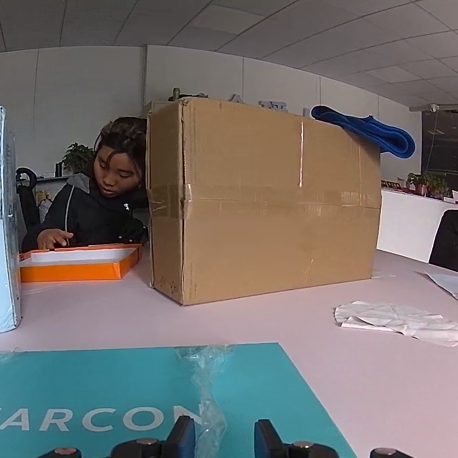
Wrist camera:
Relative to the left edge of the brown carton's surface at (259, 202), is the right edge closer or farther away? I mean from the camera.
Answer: Farther away.
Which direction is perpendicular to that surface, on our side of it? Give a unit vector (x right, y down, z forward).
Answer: x=0.54, y=0.08, z=-0.84
